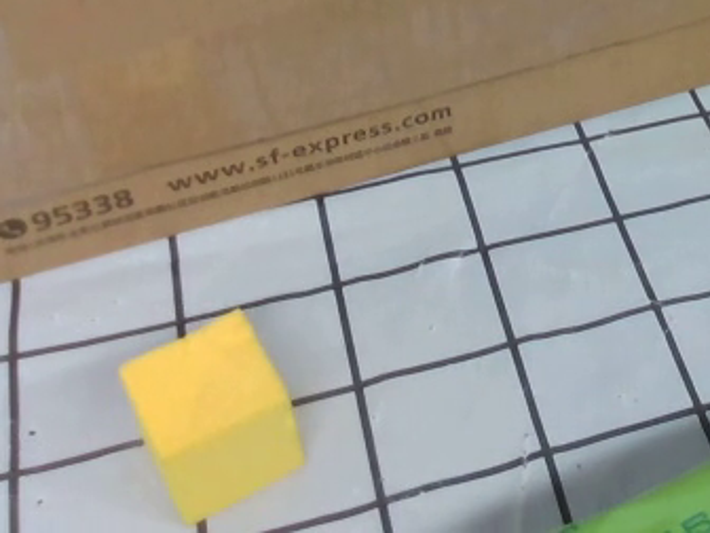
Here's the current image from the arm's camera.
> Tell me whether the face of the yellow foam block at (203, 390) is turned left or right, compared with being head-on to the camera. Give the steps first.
Normal (right, down, forward): (-0.11, -0.62, -0.78)
Result: left
